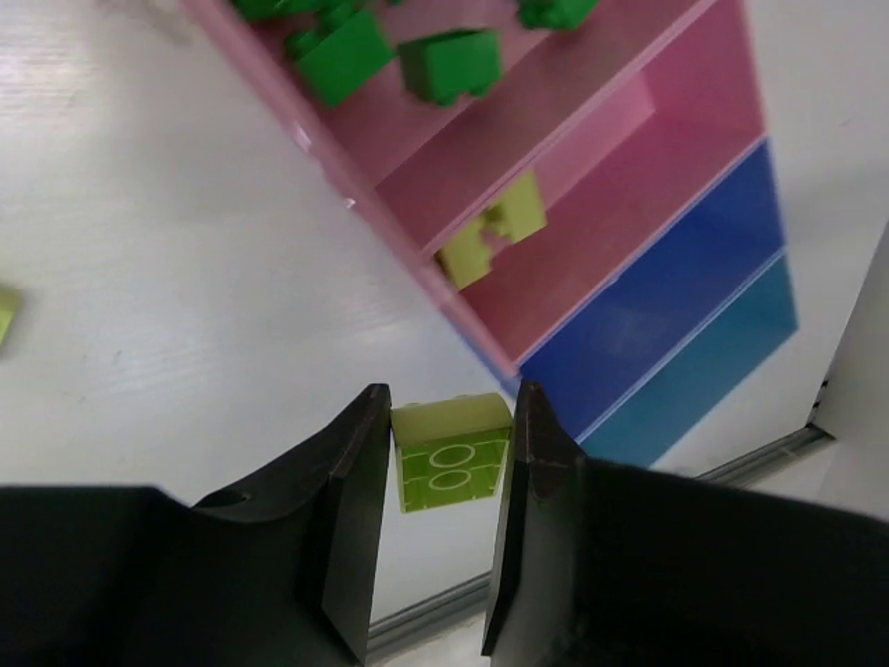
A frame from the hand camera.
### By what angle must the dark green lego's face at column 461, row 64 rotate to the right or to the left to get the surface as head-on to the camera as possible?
Turn it 28 degrees to the left

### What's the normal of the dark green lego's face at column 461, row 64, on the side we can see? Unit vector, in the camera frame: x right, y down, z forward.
x=0.44, y=0.43, z=-0.79

